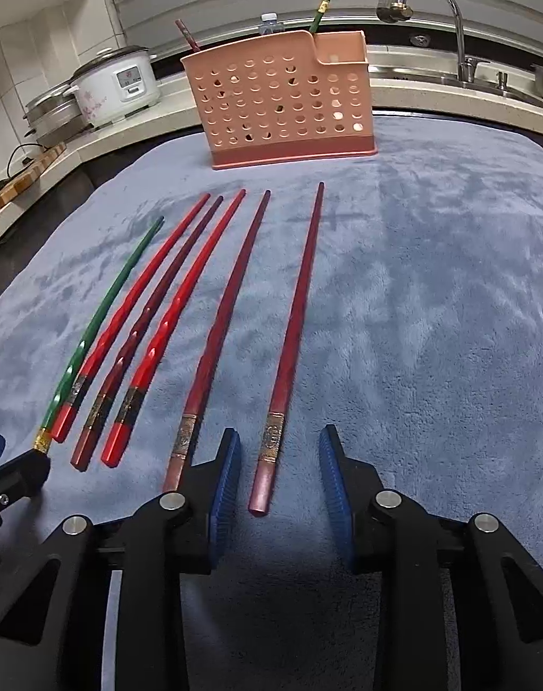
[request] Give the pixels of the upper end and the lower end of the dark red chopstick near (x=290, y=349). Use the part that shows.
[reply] (x=322, y=182) and (x=256, y=516)
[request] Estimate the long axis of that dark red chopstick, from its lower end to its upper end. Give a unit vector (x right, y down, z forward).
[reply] x=0.19, y=-0.78, z=0.59
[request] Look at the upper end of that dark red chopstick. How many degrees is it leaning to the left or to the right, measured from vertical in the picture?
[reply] 11 degrees to the right.
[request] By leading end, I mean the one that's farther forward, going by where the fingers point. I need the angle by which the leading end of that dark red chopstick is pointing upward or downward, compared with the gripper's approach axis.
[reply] 40 degrees upward.
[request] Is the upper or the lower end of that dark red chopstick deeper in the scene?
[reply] The upper end.
